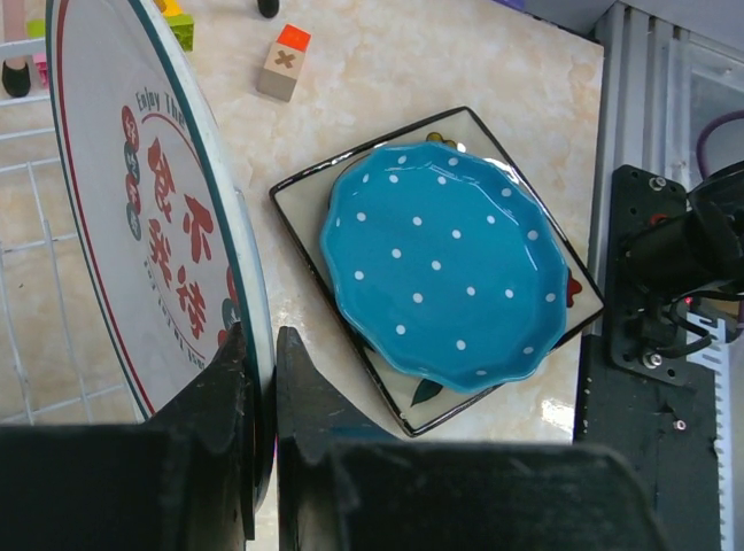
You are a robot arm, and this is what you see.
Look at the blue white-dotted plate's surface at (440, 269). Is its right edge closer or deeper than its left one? deeper
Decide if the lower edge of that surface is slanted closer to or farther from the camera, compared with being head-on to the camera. closer to the camera
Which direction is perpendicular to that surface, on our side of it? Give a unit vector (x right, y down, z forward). [0.38, -0.34, -0.86]
